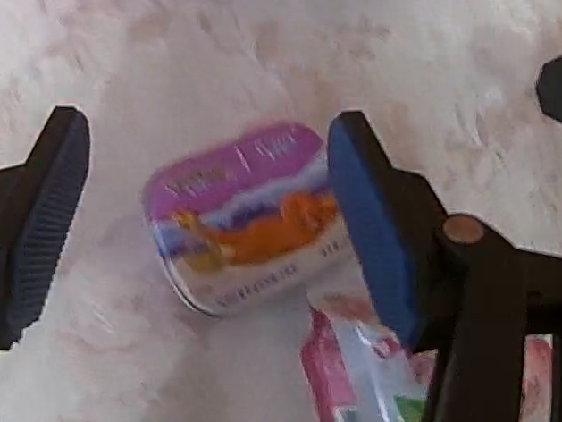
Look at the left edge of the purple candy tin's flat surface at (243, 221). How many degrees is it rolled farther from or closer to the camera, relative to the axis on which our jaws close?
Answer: 11° closer.
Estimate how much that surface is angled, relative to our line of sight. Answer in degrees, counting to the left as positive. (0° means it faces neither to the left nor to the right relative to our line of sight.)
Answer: -16
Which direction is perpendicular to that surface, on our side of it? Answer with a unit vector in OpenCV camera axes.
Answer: x=0.33, y=-0.09, z=-0.94
